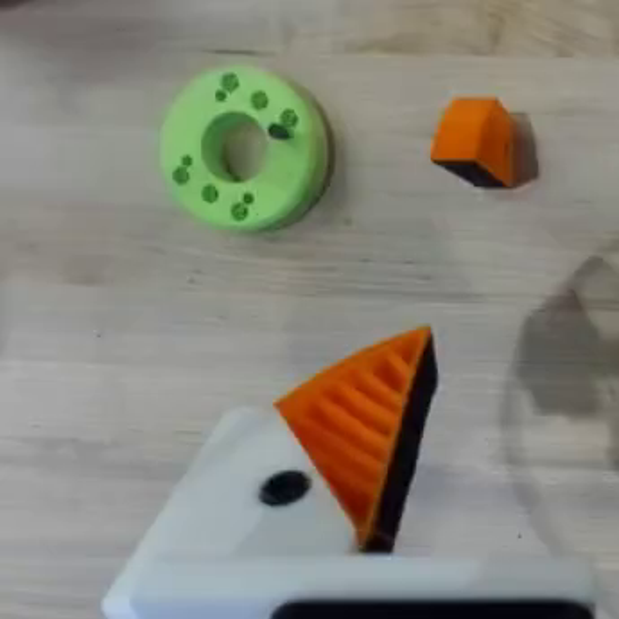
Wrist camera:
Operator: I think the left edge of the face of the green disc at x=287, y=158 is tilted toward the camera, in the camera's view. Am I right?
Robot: nope
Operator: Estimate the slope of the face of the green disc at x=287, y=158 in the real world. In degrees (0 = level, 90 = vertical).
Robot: 0 degrees
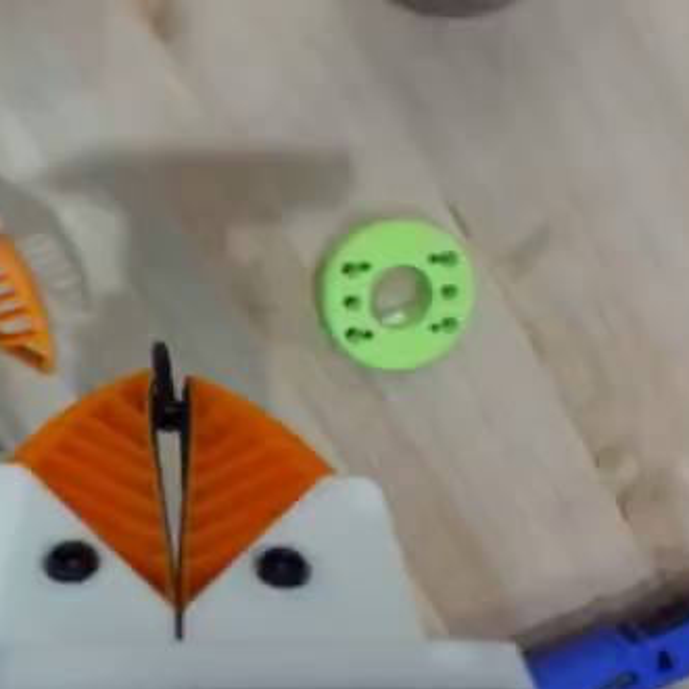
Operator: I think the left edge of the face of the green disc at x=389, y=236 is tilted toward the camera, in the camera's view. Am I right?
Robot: yep
